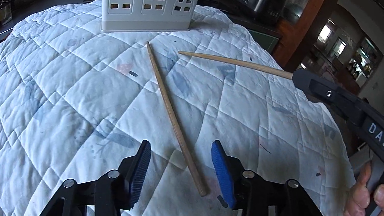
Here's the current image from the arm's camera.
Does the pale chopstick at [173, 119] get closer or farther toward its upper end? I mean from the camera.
Farther.
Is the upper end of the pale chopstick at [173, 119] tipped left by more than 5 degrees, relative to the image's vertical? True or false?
True.
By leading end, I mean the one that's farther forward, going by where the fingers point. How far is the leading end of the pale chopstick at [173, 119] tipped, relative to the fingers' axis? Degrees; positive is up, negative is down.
40
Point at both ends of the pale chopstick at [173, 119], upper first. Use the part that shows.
[146, 41] and [203, 196]
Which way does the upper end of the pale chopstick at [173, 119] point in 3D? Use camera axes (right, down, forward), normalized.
(-0.36, -0.79, 0.49)
